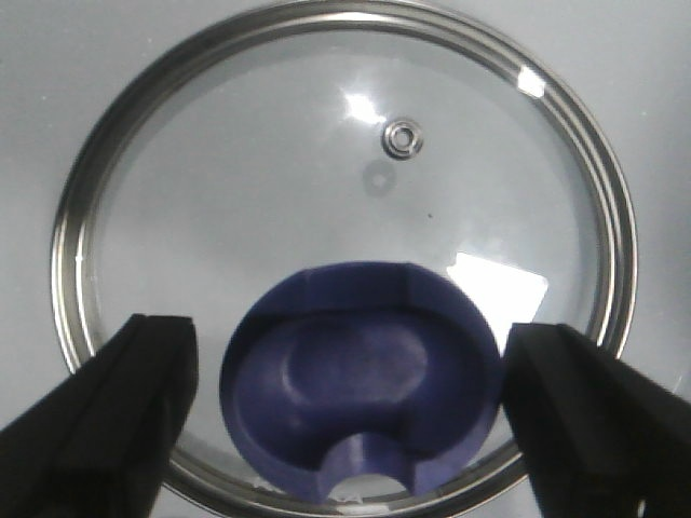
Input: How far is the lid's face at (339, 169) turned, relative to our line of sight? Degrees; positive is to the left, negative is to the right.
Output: -2
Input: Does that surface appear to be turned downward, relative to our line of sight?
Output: Yes.
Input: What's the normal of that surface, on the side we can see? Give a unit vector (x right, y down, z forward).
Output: [0.04, 0.32, -0.95]
